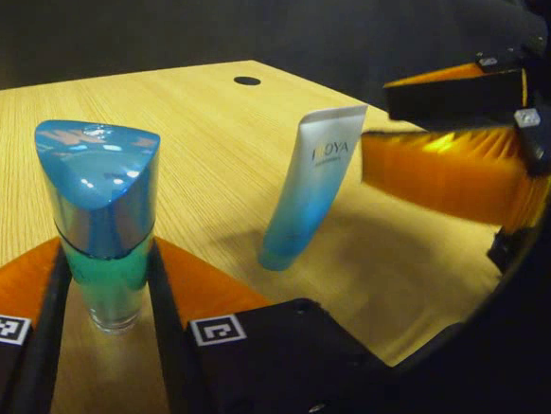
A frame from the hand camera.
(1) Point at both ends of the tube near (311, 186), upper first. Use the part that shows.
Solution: (338, 98) and (269, 269)
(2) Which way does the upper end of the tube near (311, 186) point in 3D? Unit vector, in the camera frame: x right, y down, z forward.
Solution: [0.22, -0.72, -0.66]
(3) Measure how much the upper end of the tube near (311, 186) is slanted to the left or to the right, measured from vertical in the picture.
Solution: To the right by 22 degrees.
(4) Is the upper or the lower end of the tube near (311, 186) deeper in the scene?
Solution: The lower end.
